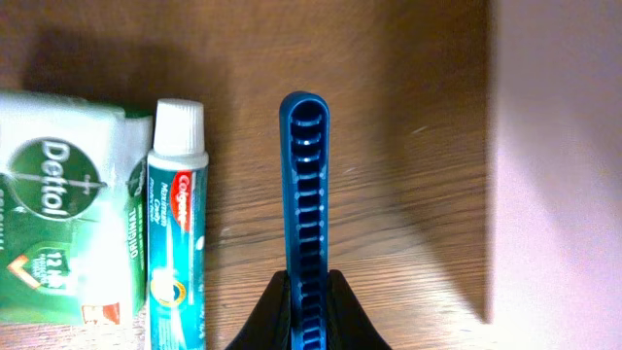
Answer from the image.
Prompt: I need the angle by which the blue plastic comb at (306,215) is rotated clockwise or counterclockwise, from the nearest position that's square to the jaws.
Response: counterclockwise by 1 degree

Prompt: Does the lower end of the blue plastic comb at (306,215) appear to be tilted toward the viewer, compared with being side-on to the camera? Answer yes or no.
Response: no

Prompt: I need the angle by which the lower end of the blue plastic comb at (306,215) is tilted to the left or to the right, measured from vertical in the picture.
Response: to the right by 1 degree

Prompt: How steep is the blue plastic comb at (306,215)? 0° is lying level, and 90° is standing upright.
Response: 2 degrees

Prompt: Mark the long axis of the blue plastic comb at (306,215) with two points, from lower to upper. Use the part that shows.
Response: (308,349) and (305,91)

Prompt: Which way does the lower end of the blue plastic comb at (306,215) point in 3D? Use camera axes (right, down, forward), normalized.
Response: (0.01, 0.97, 0.23)

